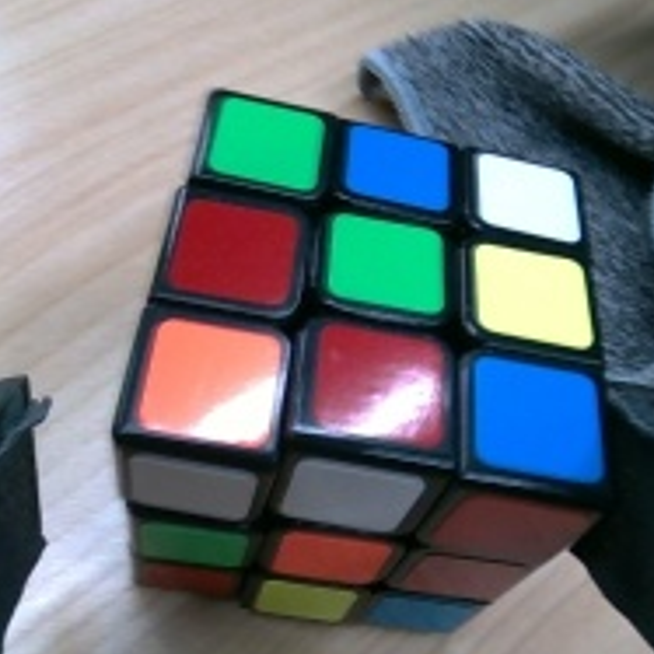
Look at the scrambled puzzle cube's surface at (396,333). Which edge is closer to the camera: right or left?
Left
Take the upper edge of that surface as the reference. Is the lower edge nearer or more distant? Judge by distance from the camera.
Nearer
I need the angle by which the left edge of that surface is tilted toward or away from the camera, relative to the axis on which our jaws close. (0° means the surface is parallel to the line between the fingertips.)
Toward by 6°
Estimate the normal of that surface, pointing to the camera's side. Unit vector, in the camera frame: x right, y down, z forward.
x=0.21, y=-0.54, z=-0.82
